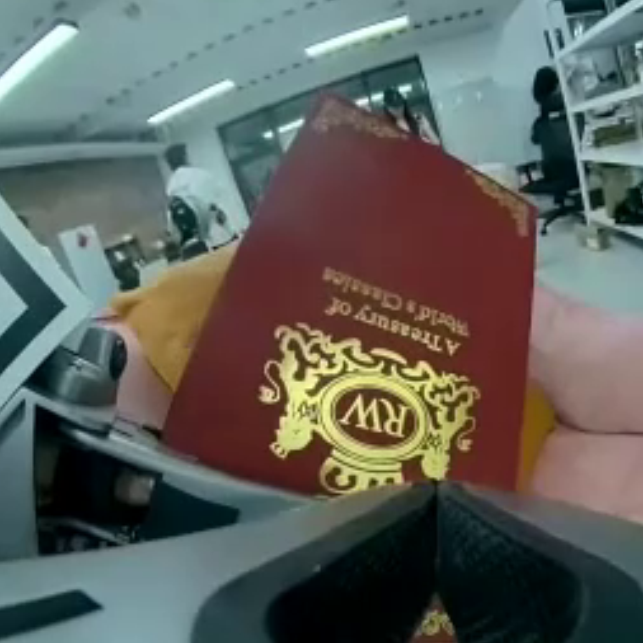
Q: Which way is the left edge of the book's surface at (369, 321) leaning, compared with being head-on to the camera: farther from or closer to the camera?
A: Closer.
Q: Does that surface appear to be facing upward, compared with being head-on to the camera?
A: Yep.
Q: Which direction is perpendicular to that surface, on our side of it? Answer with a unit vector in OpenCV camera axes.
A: (0.20, -0.22, -0.96)
